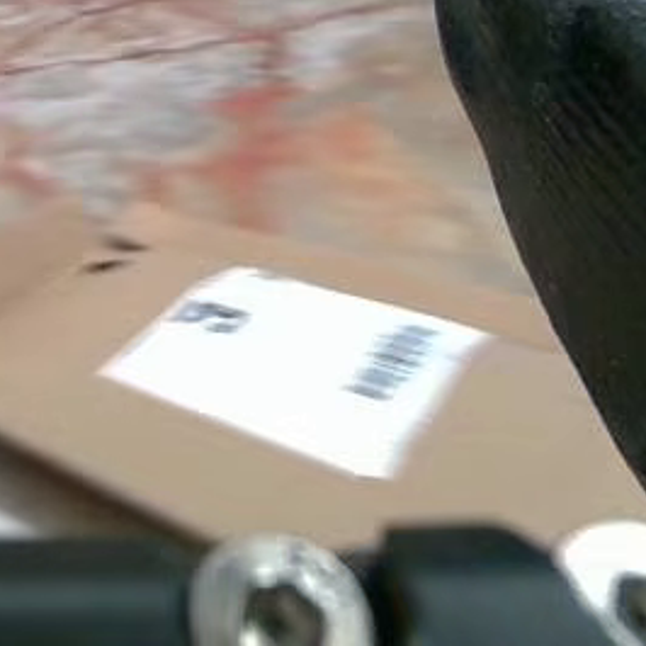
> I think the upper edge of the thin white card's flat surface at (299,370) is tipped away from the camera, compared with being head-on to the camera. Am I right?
Yes
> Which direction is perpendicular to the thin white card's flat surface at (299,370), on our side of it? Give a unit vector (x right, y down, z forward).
x=-0.04, y=-0.85, z=-0.53
